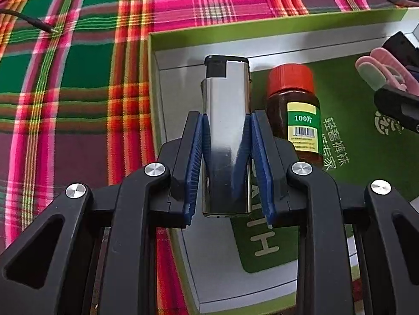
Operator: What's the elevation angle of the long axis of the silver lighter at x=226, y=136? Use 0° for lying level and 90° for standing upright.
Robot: 15 degrees
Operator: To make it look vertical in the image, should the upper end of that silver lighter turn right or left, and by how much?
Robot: 0 degrees
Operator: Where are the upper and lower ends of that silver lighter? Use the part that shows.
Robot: x=226, y=55 and x=227, y=216
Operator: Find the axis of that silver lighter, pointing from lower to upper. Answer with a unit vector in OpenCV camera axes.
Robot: x=0.01, y=-1.00, z=0.02
